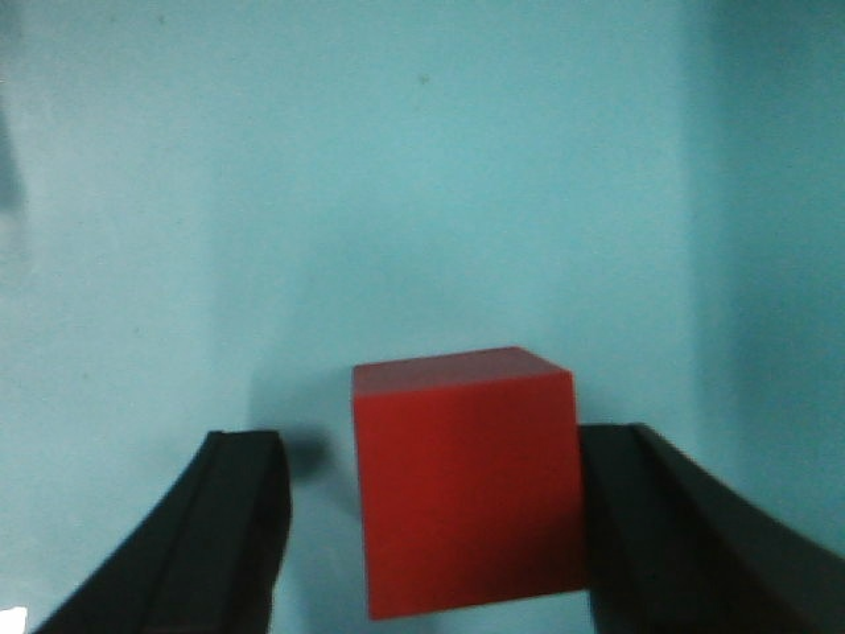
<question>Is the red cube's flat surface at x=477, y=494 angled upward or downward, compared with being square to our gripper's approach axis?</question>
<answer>up</answer>
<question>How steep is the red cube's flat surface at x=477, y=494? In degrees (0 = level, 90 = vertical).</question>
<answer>3 deg</answer>
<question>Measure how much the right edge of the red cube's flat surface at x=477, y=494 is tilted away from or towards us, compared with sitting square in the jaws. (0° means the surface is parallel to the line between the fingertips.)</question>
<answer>2 deg away</answer>
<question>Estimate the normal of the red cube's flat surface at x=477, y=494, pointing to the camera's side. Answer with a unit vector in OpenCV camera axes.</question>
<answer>[0.05, 0.02, -1.00]</answer>
